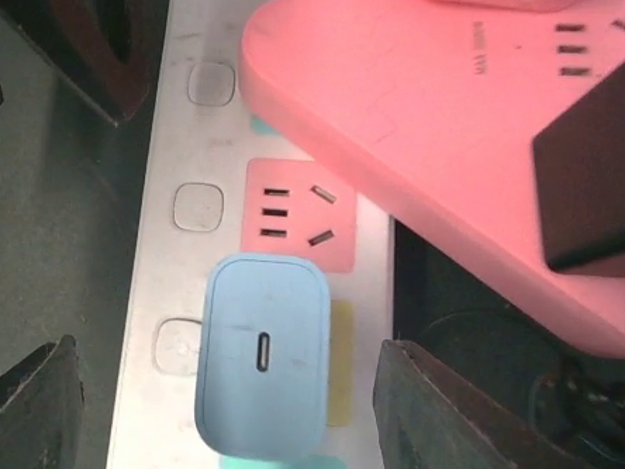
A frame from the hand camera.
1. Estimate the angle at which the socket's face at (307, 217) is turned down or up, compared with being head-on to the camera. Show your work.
Normal (right, down, forward): x=0.06, y=-0.18, z=-0.98
Result: 12° up
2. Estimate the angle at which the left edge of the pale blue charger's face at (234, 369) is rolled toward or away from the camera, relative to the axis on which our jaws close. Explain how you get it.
Normal (right, down, forward): x=0.07, y=-0.19, z=-0.98
Line between the fingertips: x=0.99, y=-0.01, z=0.15
Result: 5° away
